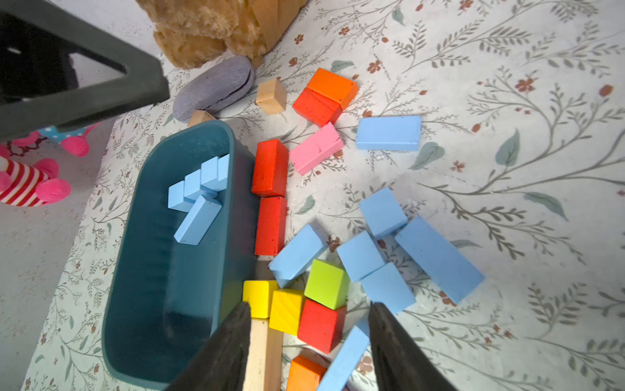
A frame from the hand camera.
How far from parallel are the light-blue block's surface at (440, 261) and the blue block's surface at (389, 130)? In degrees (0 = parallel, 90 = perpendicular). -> 1 degree
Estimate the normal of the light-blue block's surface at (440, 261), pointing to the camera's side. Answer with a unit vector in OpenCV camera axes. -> (-0.40, -0.30, -0.87)
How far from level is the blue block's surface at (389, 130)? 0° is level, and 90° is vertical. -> 0 degrees
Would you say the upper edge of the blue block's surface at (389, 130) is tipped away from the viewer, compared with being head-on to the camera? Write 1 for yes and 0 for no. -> 1
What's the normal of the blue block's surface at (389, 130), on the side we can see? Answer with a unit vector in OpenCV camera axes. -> (-0.40, -0.28, -0.87)
